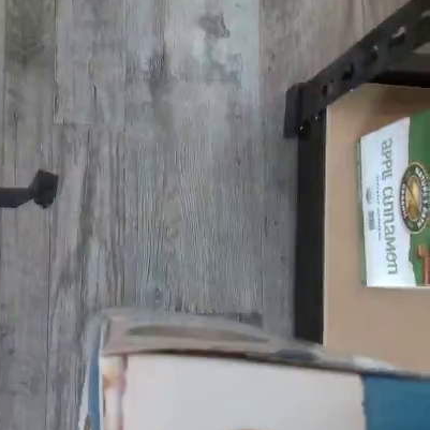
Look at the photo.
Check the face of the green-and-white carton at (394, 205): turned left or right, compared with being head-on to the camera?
left
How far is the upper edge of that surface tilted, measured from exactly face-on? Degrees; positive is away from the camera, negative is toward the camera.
0
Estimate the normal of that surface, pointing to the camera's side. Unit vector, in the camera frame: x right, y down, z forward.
x=-0.96, y=0.01, z=-0.27
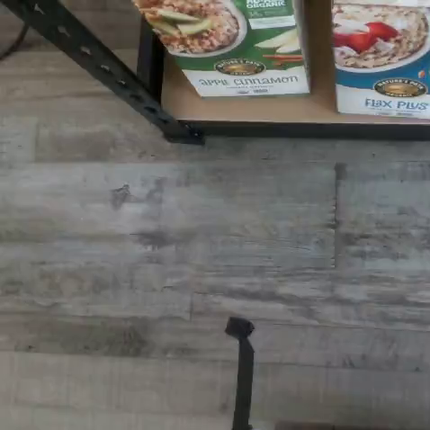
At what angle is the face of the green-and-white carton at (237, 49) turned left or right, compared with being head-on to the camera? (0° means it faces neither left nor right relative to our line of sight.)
4° left
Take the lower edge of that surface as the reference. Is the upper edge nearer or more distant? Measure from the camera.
nearer
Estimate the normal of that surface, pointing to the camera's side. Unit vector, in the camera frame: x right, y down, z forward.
x=-0.03, y=0.98, z=-0.17
